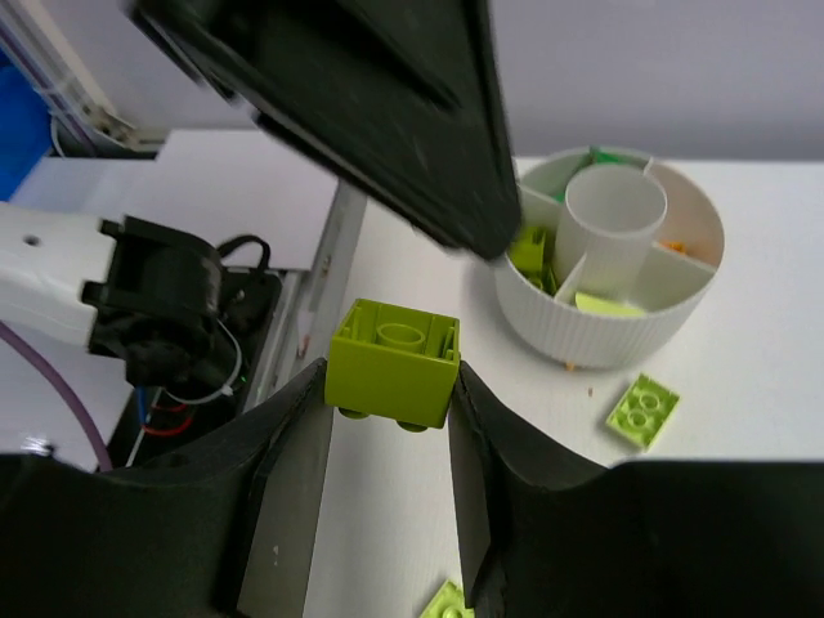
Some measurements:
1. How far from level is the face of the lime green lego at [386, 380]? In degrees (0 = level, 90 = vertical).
55 deg.
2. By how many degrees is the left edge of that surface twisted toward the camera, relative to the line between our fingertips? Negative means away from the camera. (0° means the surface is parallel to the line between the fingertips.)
-7
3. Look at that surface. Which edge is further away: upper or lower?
Lower.
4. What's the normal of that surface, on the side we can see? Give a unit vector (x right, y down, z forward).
x=-0.13, y=0.39, z=-0.91
